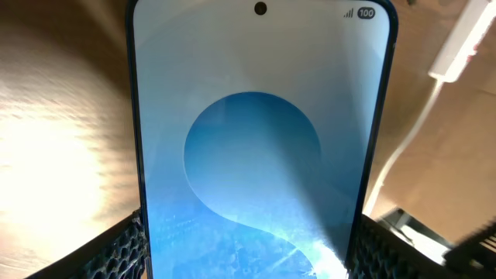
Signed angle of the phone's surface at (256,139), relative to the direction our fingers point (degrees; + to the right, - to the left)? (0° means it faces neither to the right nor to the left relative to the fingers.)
-1

